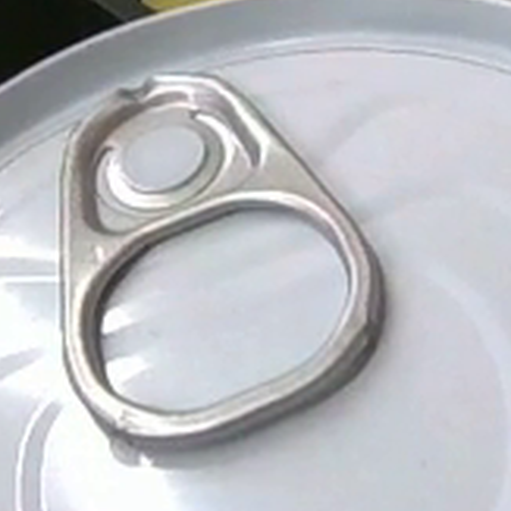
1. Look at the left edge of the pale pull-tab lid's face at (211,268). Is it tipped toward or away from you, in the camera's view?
Away.
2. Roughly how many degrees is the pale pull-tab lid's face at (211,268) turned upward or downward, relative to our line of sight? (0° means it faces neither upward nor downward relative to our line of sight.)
Up by 31°.
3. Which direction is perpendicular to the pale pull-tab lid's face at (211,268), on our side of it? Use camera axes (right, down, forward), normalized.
(-0.29, -0.49, -0.82)
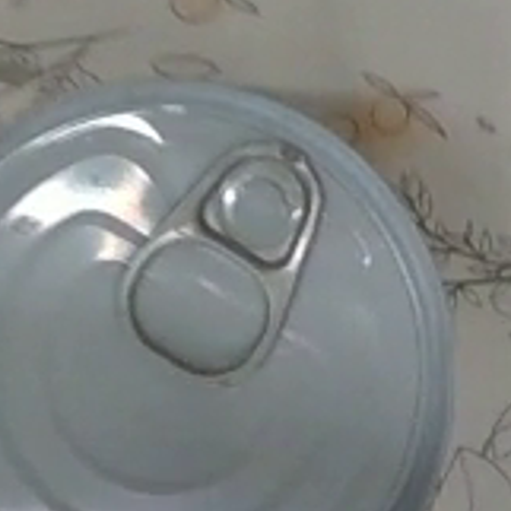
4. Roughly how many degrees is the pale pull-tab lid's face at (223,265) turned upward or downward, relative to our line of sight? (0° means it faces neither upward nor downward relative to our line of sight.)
Down by 6°.
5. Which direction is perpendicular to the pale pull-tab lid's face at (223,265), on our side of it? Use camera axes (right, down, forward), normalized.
(-0.02, 0.10, -0.99)
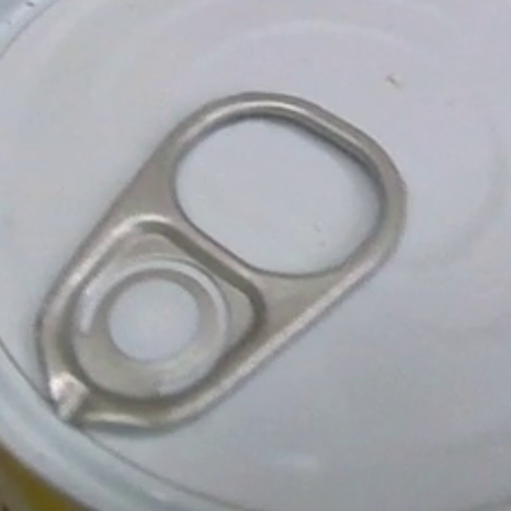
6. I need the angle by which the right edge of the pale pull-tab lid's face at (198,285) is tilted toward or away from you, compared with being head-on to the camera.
Away by 3°.
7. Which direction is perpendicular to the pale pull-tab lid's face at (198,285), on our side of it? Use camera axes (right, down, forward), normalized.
(0.09, -0.54, -0.84)
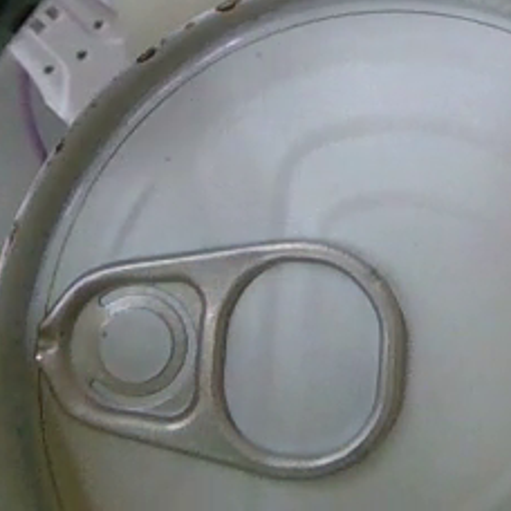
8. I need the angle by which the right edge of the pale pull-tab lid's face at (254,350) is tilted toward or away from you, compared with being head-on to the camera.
Toward by 6°.
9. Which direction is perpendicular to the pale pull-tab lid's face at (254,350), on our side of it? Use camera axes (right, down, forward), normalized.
(-0.10, 0.09, -0.99)
